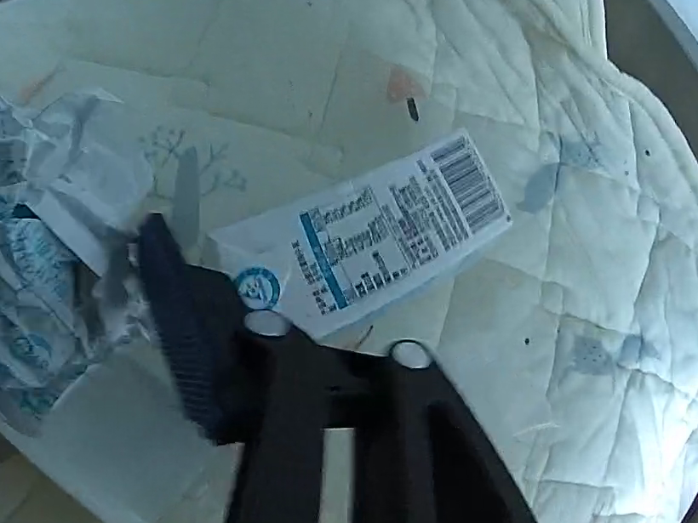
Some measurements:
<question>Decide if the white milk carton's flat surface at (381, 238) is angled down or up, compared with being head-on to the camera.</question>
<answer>Up</answer>
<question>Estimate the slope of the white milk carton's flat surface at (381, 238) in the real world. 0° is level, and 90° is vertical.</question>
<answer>3 deg</answer>
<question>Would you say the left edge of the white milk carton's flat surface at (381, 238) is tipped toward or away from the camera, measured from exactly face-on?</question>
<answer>Toward</answer>
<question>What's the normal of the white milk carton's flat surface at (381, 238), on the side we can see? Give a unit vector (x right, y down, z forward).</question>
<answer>(0.32, -0.31, -0.90)</answer>
